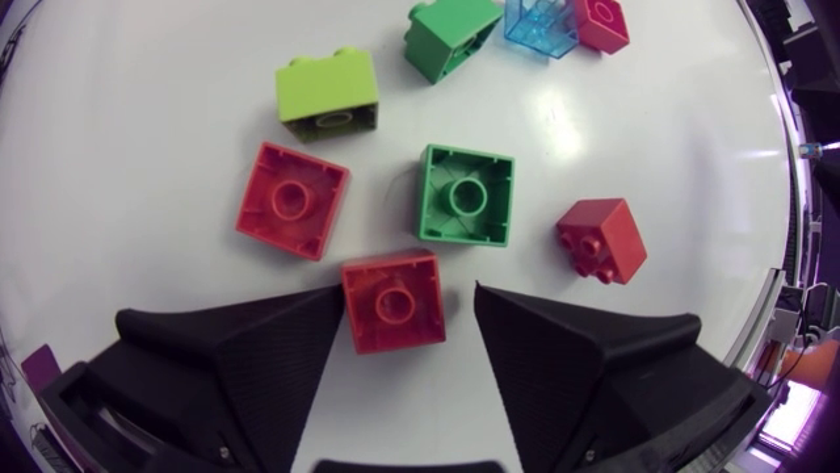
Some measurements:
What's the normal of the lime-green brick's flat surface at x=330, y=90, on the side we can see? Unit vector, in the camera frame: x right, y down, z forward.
x=0.18, y=0.07, z=-0.98

